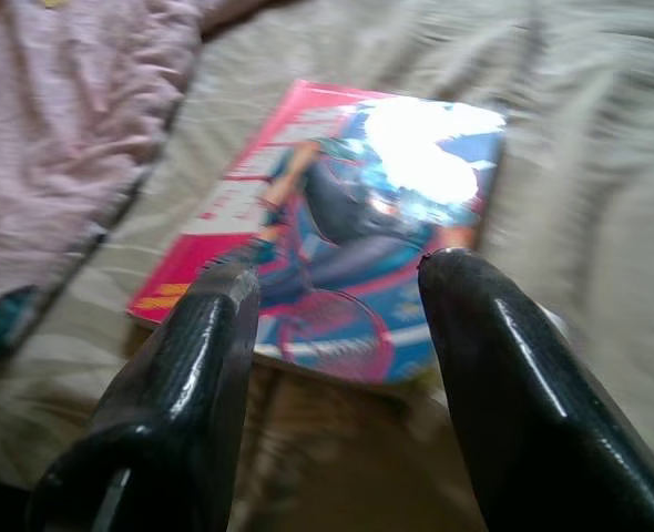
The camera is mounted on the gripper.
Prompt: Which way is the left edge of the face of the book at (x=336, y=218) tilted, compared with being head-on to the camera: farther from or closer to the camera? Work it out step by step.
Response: Normal (right, down, forward): (-0.12, -0.61, -0.78)
Result: Farther from the camera.

